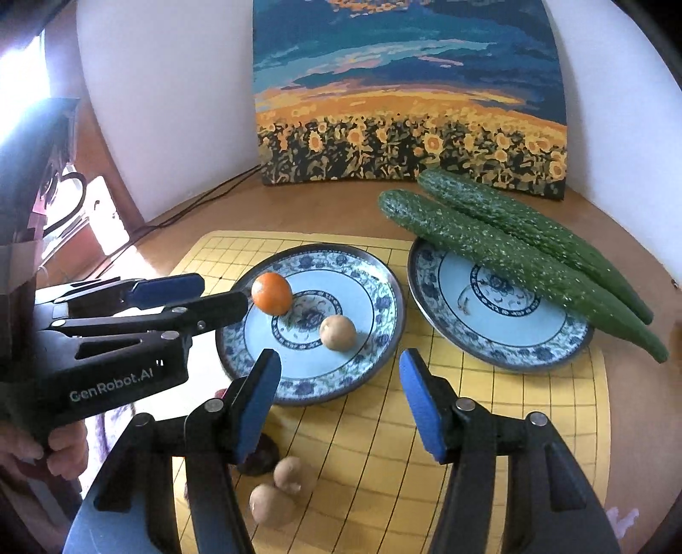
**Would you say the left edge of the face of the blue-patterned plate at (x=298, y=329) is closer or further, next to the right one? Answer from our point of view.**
Further

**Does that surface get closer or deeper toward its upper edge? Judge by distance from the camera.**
Deeper

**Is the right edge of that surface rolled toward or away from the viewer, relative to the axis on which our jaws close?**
Toward

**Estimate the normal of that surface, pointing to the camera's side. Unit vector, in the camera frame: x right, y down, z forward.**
(-0.16, -0.69, -0.70)

